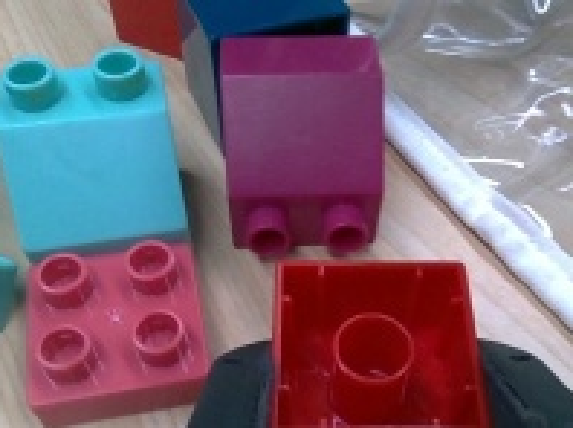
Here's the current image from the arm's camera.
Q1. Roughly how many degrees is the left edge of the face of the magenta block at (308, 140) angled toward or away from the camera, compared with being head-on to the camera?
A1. toward the camera by 3 deg

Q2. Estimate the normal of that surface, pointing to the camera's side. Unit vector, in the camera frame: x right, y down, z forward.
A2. [0.02, 0.08, -1.00]

